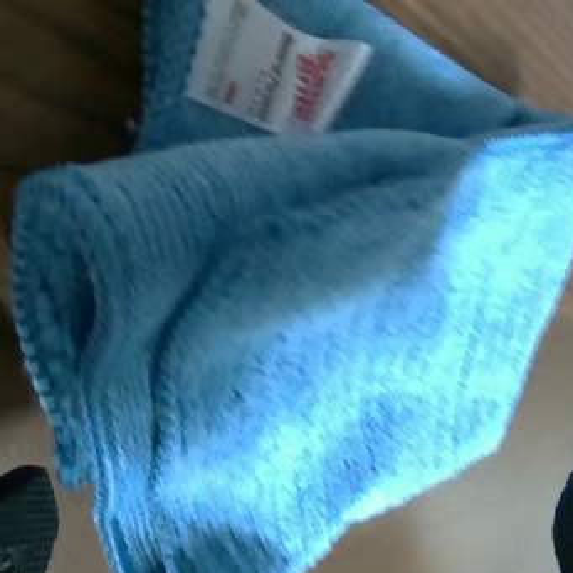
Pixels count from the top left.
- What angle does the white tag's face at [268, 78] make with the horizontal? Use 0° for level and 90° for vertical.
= 11°
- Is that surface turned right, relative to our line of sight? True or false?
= True
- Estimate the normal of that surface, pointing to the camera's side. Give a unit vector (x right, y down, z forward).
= [0.48, 0.27, -0.83]
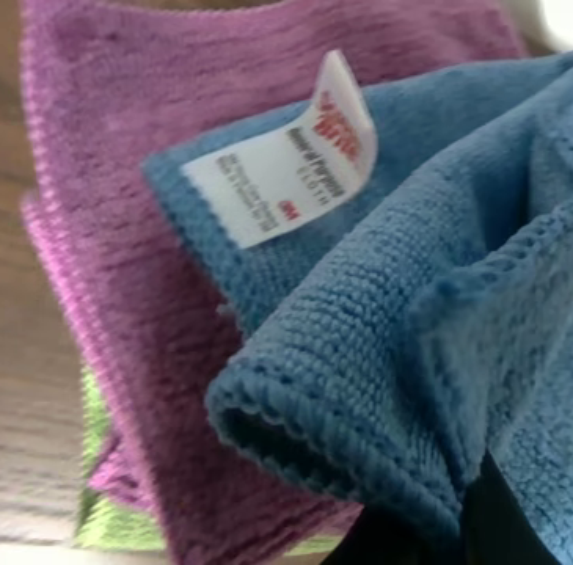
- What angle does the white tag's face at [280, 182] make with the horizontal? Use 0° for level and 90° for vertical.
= 22°
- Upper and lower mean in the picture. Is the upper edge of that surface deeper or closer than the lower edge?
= Deeper
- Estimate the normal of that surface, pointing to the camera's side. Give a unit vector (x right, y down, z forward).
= [0.03, -0.38, -0.93]
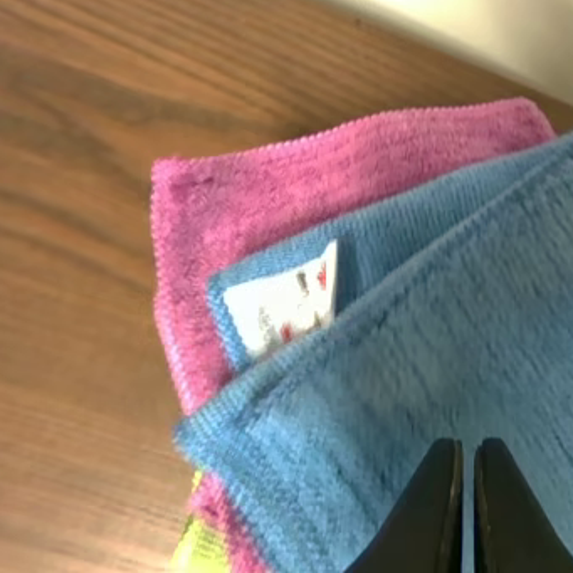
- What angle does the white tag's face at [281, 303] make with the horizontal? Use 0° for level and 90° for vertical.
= 13°
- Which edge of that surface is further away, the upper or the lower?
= The upper edge
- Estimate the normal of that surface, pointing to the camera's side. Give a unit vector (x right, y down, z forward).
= [-0.24, -0.31, -0.92]
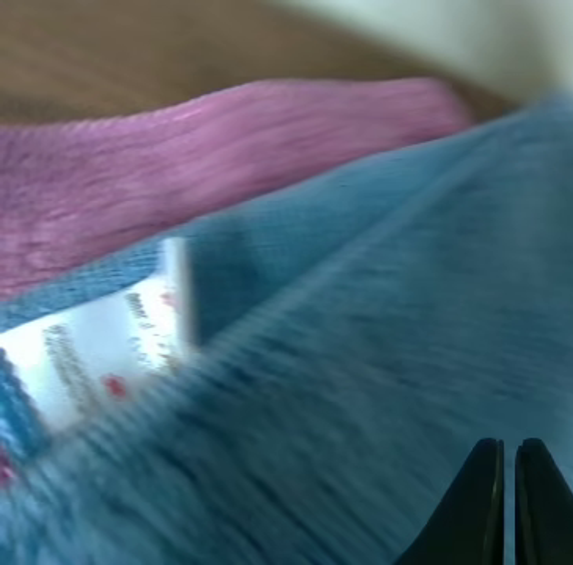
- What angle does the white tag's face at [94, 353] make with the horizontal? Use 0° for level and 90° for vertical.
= 3°
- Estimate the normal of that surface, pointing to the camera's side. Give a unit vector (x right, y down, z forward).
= [-0.06, -0.11, -0.99]
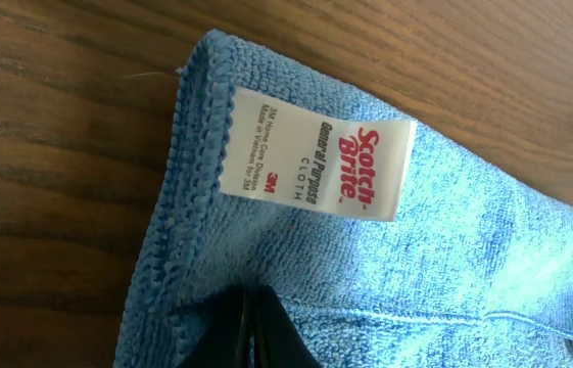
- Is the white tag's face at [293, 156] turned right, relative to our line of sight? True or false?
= True
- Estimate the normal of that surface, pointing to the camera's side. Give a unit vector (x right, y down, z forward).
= [0.47, 0.14, -0.87]
